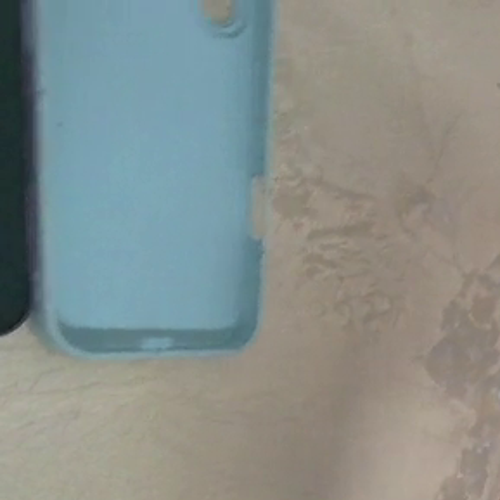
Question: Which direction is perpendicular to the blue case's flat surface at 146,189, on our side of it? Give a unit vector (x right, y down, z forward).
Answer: (0.67, 0.03, -0.74)

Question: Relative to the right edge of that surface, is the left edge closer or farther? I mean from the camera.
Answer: closer

